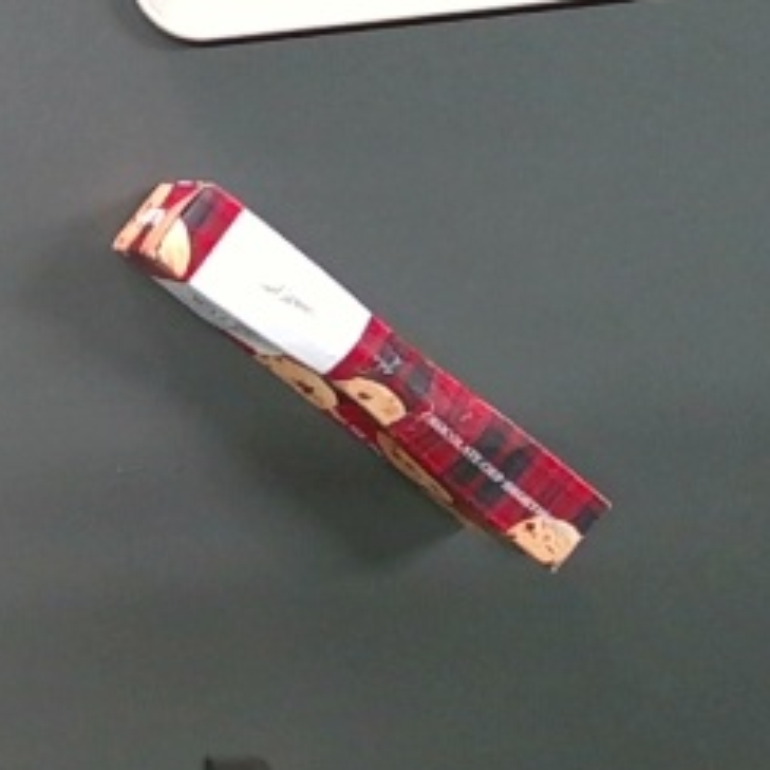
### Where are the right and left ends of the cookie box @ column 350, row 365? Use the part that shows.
column 579, row 547 and column 143, row 200

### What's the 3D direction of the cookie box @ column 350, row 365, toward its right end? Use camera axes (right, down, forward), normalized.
(0.72, 0.61, 0.34)

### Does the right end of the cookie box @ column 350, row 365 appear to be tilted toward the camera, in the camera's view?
No.

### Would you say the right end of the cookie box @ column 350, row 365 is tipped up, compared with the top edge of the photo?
No.

